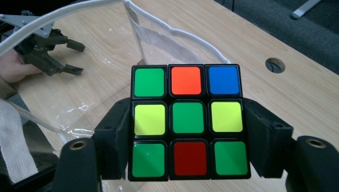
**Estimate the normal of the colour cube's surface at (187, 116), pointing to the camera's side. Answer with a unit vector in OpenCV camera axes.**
(-0.01, -0.28, -0.96)

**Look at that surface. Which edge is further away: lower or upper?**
Upper

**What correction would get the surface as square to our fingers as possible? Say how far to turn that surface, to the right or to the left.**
Turn it 1° right

